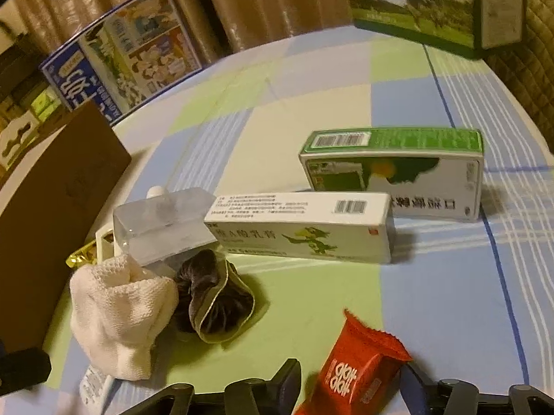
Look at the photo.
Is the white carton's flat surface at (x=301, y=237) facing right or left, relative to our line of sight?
left
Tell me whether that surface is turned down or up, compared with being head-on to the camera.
down
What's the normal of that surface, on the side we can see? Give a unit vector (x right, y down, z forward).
[-0.34, 0.71, -0.62]
